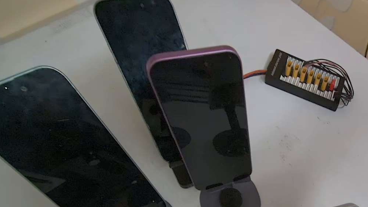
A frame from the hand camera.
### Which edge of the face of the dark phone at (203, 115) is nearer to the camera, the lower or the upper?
upper

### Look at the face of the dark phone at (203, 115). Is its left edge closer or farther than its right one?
closer

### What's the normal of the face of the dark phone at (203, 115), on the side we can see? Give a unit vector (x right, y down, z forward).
(0.16, 0.55, -0.82)

